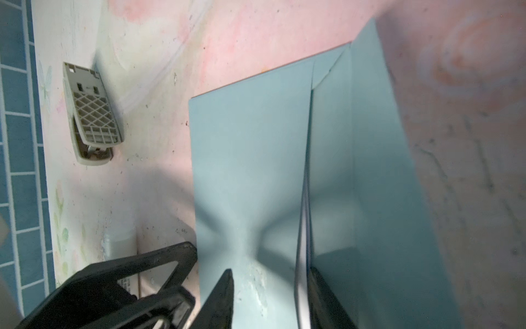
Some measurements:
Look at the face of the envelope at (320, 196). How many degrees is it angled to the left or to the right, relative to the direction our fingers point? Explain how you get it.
Normal (right, down, forward): x=-0.54, y=0.03, z=-0.84
Fingers: x=0.01, y=-0.42, z=0.91
Result: To the left by 34°.
